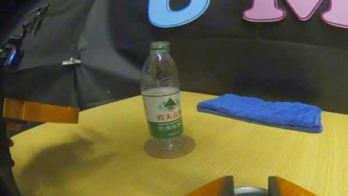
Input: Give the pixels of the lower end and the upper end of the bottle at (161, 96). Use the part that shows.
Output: (170, 150) and (158, 41)
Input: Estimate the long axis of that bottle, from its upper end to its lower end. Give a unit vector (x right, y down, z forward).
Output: x=0.09, y=0.98, z=0.19
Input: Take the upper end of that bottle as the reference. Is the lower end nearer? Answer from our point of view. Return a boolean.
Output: false
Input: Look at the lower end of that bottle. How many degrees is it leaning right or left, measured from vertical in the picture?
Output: 6 degrees right
